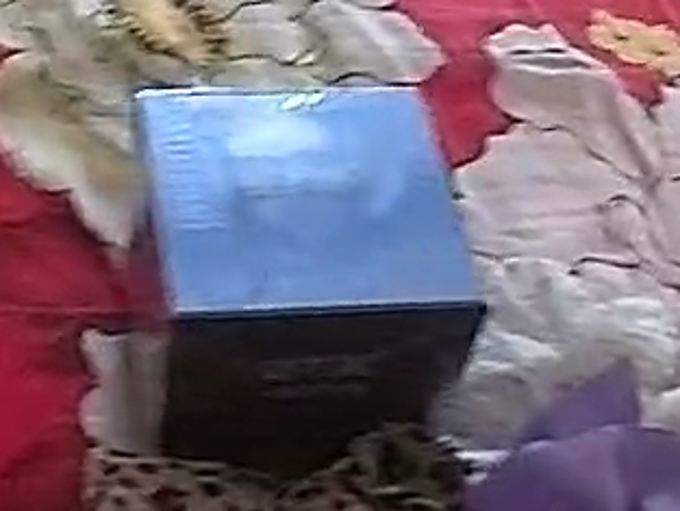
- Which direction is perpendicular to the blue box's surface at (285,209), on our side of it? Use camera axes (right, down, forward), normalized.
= [0.17, -0.64, -0.74]
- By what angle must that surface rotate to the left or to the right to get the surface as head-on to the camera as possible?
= Turn it to the left by 11°.
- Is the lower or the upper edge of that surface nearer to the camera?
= The lower edge.
